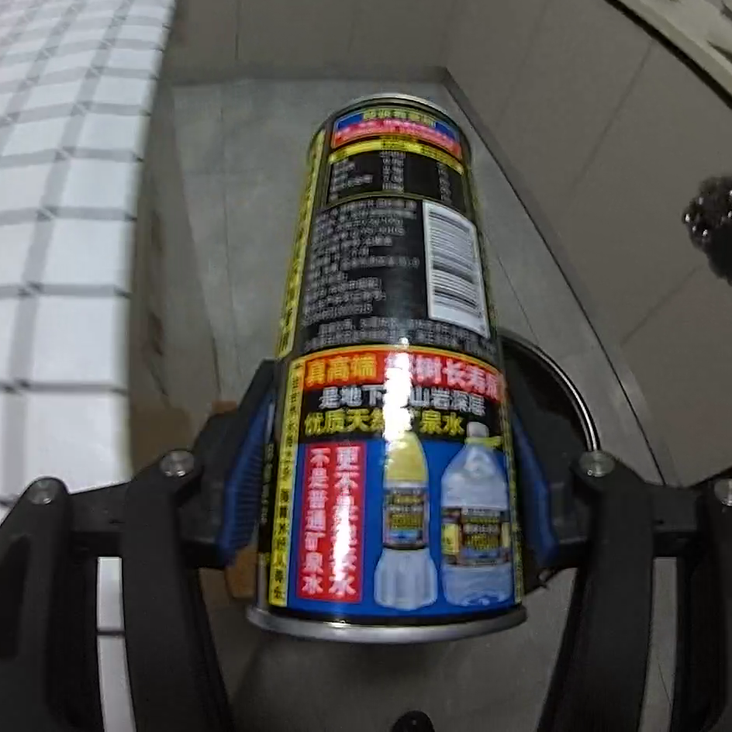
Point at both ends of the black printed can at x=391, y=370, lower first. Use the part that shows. x=376, y=642 and x=402, y=95
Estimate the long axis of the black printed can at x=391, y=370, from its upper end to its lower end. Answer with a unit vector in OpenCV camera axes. x=-0.07, y=0.92, z=-0.38
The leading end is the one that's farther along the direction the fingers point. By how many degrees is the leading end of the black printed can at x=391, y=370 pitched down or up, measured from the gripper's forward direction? 39 degrees up
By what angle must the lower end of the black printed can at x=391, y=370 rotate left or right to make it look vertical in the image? Turn it 3 degrees right
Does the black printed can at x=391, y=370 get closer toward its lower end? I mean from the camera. Yes
